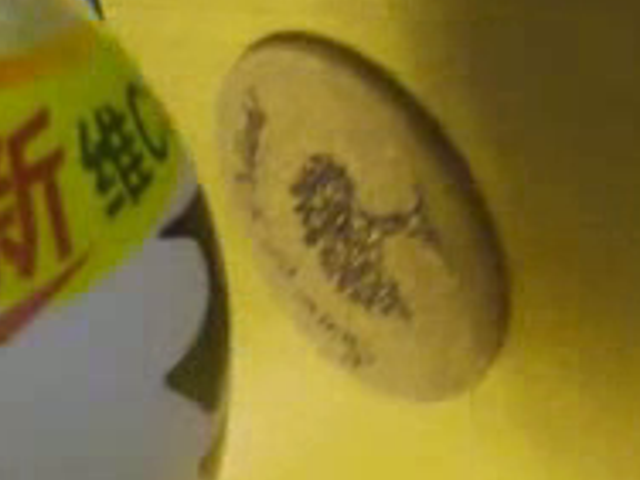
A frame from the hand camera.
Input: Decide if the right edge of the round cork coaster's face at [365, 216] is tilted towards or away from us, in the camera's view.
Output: towards us
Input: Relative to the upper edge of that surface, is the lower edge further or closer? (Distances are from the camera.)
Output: further
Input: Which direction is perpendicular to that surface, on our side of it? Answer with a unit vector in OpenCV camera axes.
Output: x=-0.77, y=0.46, z=-0.43
